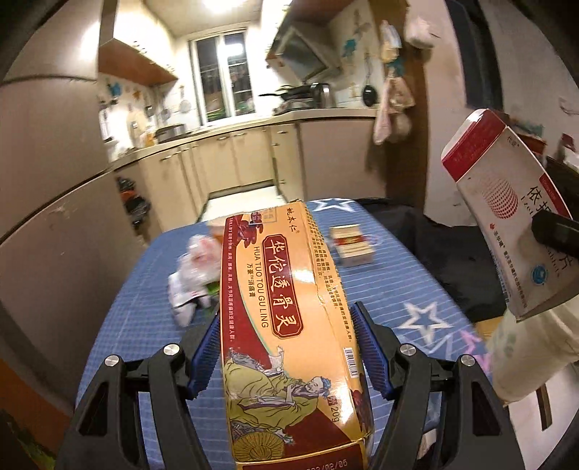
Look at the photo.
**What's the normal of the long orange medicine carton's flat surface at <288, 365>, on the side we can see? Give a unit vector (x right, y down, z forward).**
(0.01, -0.72, -0.70)

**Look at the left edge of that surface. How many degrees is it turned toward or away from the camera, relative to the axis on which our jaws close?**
0 degrees

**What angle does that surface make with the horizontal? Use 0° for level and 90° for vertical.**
16 degrees

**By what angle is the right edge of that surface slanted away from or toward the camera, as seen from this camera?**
0 degrees

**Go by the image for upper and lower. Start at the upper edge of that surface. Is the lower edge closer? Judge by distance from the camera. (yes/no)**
yes

